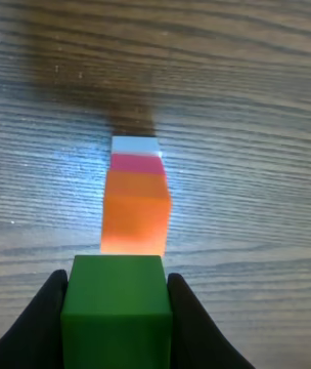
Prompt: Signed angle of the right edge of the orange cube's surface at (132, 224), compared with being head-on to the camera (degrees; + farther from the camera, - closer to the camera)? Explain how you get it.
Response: Normal (right, down, forward): (0.09, 0.35, -0.93)
Result: 1

